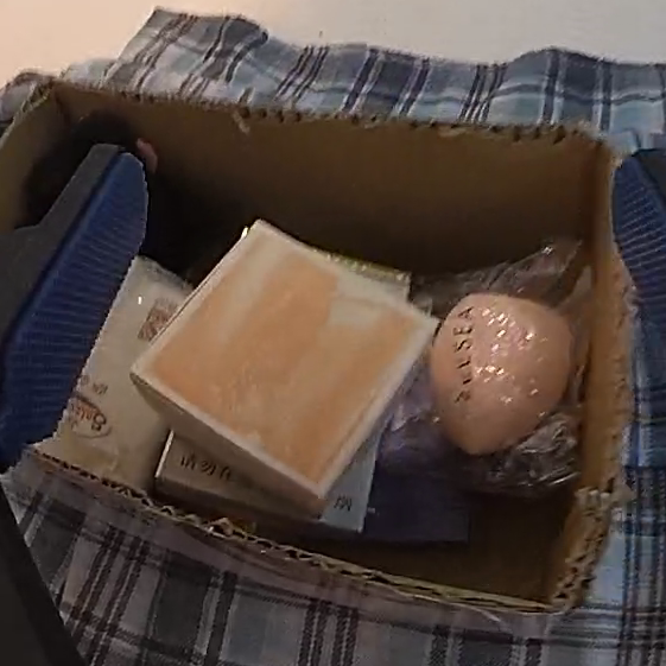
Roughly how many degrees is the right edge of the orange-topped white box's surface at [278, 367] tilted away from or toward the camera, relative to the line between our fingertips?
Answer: away by 5 degrees
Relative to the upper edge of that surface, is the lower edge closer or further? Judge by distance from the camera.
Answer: closer
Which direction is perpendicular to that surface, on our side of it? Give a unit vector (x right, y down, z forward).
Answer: (0.05, -0.35, -0.94)
